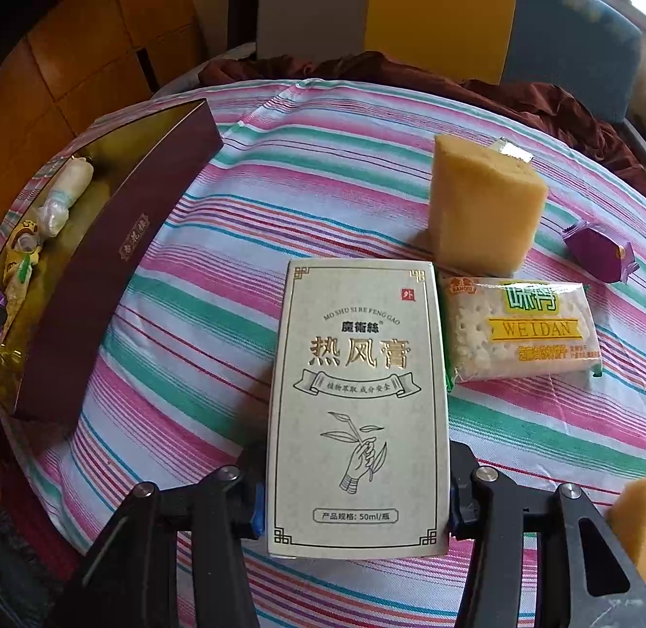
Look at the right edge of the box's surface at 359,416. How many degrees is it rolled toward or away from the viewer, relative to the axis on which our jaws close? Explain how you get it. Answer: Normal (right, down, forward): [-0.09, -0.44, -0.89]
Line between the fingertips: [0.99, 0.00, -0.11]
Result: 0 degrees
